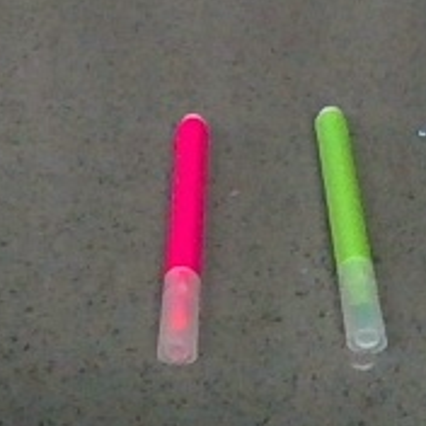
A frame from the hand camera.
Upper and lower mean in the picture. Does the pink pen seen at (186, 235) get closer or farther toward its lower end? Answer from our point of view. closer
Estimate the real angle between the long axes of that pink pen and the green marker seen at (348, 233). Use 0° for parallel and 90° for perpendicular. 3 degrees
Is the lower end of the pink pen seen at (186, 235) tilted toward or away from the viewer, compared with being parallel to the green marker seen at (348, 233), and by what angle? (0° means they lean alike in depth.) 1 degree away from the viewer
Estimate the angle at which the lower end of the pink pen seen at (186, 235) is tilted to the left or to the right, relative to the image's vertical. 4 degrees to the left
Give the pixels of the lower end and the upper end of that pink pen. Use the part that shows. (176, 364) and (195, 114)
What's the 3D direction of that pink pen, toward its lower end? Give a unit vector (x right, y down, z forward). [-0.05, 0.75, -0.66]
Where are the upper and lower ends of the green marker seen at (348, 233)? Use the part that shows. (327, 107) and (370, 368)
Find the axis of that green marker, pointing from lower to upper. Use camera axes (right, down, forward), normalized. [0.00, -0.74, 0.67]
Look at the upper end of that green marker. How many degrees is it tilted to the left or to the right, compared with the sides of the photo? 9 degrees to the left
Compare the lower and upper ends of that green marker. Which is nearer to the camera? the lower end
